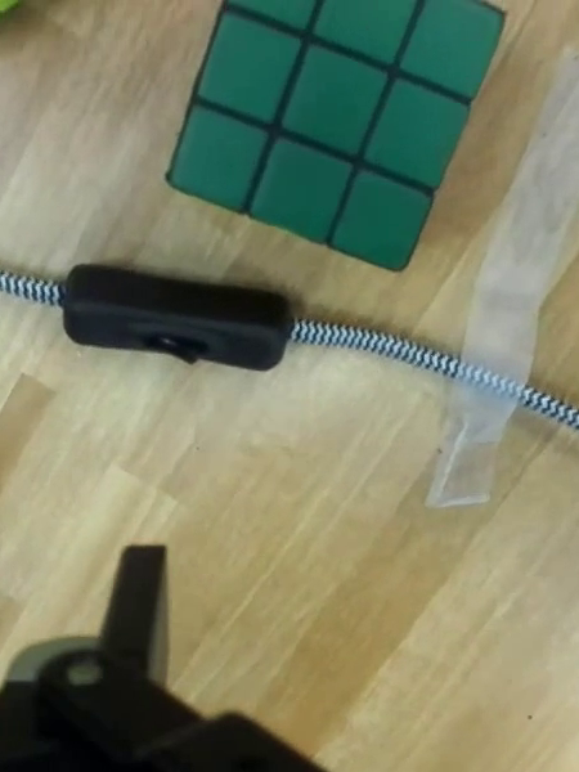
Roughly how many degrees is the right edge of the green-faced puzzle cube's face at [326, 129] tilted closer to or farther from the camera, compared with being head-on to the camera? Farther by 5 degrees
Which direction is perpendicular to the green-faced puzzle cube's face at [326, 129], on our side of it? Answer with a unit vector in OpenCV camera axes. [0.05, 0.25, -0.97]
